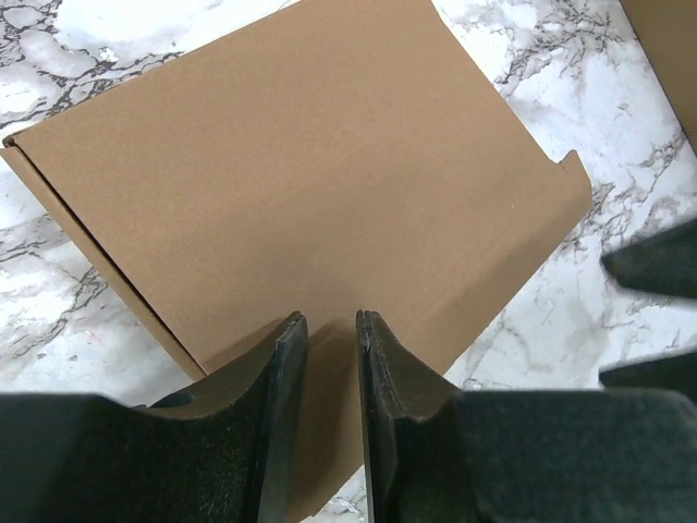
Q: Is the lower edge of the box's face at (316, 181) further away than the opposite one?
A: no
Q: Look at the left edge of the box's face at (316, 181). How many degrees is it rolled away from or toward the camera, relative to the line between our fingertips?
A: toward the camera by 18°
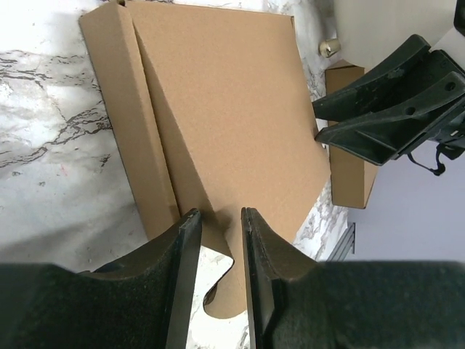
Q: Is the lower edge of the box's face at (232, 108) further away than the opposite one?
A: no
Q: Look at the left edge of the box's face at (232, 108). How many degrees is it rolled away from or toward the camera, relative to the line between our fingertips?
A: toward the camera by 52°
